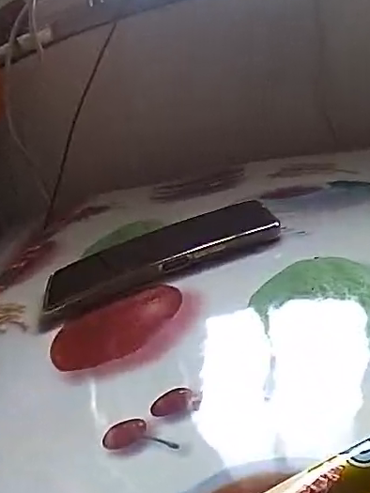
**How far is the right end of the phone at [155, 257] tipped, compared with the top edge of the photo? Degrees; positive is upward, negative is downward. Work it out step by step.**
Ends: right [278, 216]; left [37, 309]
Result: 21

